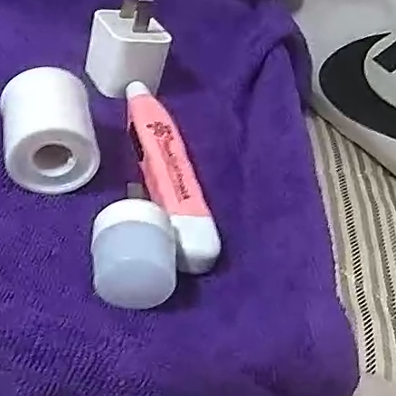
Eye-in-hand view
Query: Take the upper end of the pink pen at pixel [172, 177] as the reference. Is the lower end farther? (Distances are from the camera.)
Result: no
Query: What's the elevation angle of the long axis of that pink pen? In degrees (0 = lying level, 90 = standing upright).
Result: 1 degree
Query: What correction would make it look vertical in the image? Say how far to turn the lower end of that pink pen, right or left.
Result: turn it 22 degrees left
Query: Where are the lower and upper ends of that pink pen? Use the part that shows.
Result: [208, 271] and [131, 85]
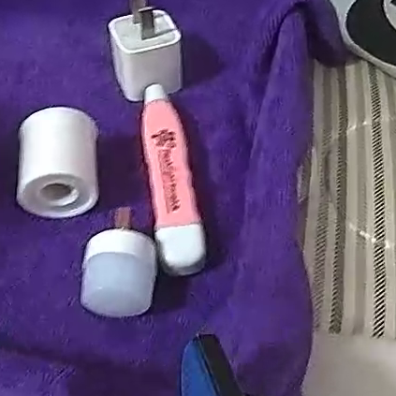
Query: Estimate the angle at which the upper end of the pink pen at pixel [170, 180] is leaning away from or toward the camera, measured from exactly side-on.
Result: 40 degrees away from the camera
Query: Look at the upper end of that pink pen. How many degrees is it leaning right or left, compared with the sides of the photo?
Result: 9 degrees left
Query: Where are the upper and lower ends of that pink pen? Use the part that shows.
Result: [153, 84] and [184, 275]
